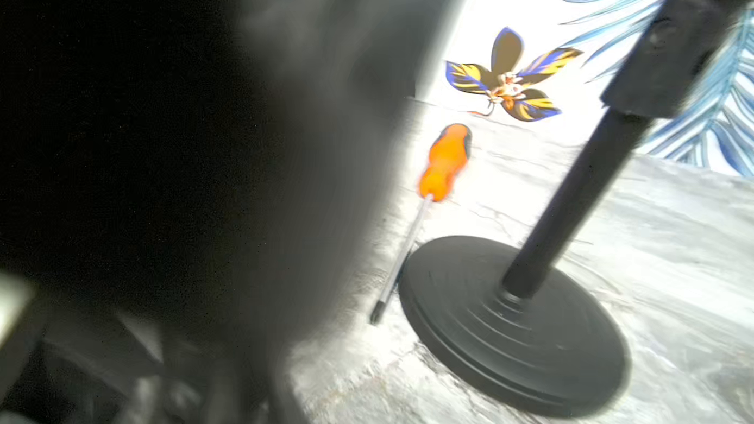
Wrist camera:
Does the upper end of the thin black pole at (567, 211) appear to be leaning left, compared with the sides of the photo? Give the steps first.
Ends: upper (631, 114); lower (511, 294)
Result: No.

